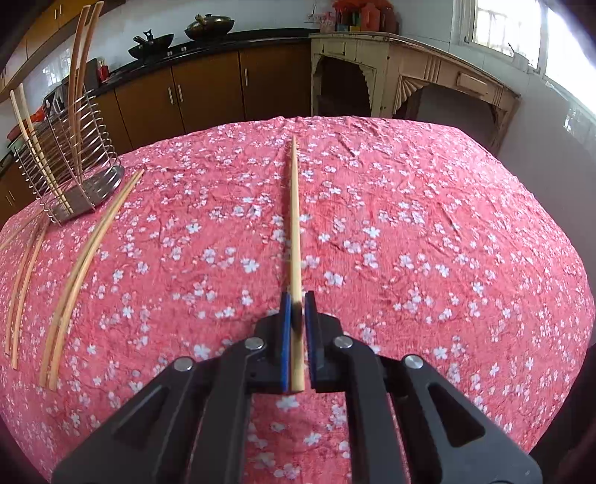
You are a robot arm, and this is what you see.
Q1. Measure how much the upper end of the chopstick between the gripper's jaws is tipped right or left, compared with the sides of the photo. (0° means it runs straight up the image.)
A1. Left by 1°.

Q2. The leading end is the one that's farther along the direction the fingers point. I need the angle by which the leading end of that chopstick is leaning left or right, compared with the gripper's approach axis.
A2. Left by 1°.

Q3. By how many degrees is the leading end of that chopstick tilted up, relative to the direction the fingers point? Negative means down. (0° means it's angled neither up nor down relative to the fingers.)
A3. 34

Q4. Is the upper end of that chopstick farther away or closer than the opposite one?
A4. Farther away.

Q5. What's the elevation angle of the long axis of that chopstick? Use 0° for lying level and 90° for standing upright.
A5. 2°.

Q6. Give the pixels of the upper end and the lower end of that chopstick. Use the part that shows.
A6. x=294, y=135 and x=297, y=391

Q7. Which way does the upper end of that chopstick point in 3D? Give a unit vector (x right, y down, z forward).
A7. (-0.02, -0.76, 0.65)

